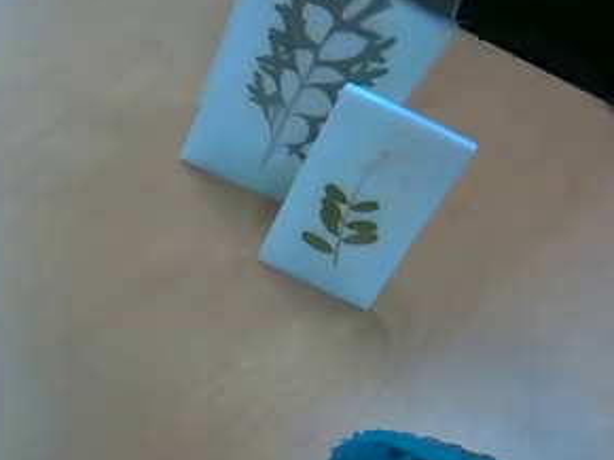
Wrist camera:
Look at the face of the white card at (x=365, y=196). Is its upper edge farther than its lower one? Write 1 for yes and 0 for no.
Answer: 0
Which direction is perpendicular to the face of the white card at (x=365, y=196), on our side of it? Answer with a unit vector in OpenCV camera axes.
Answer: [-0.20, 0.43, -0.88]
